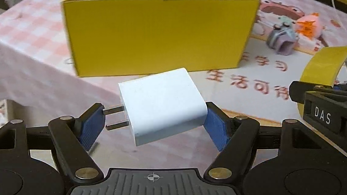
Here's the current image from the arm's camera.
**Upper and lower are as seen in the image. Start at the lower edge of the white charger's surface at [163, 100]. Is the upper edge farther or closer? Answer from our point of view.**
farther

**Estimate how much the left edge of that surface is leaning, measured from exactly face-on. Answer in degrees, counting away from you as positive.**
-5

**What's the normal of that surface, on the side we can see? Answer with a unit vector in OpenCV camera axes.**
(0.10, -0.61, -0.79)

